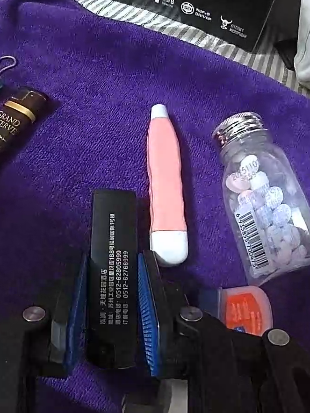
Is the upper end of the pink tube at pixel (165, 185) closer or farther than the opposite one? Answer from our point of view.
farther
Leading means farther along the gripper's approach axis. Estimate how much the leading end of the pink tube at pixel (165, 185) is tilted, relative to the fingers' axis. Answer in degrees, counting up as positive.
48
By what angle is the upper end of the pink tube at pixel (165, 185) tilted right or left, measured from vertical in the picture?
left by 5°
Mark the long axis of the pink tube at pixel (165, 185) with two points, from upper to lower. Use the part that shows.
(156, 104) and (170, 266)
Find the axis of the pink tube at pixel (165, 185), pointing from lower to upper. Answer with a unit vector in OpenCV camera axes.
x=-0.06, y=-0.92, z=0.39
